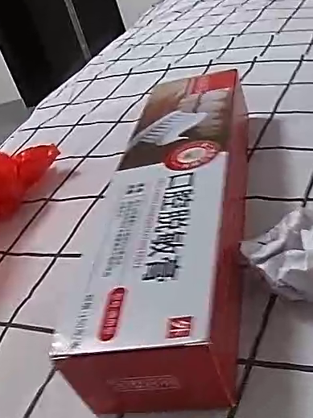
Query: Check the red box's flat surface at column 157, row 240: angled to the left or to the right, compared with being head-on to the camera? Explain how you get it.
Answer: Normal (right, down, forward): x=-0.30, y=-0.79, z=-0.54
Result: left
